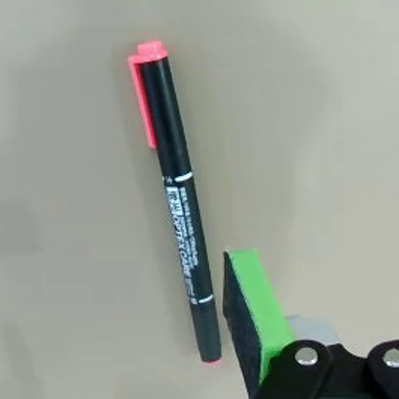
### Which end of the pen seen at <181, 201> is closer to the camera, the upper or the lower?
upper

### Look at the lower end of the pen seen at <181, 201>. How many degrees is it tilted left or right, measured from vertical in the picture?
12 degrees right

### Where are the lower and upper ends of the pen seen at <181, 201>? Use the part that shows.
<213, 362> and <144, 43>

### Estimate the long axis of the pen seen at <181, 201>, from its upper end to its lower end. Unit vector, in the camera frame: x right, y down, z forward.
[0.19, 0.90, 0.39]

